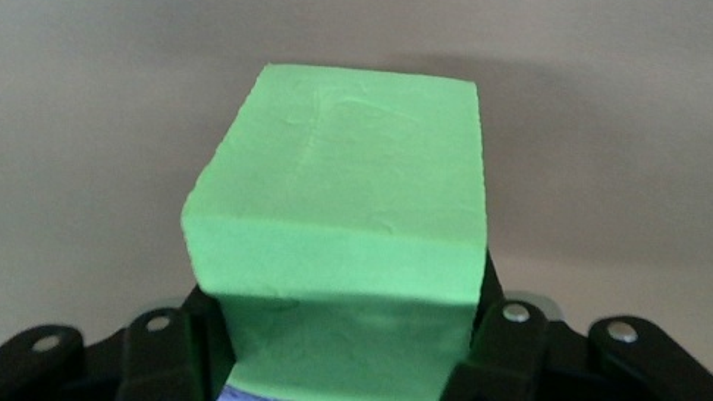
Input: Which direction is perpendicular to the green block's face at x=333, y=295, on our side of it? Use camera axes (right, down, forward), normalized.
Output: (-0.20, 0.63, -0.75)
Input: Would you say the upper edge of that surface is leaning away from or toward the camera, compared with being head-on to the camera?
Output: toward
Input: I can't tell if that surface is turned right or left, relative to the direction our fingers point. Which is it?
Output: left
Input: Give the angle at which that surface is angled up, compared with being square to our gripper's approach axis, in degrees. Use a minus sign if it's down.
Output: -19
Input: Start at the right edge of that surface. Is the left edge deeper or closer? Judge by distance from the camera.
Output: deeper
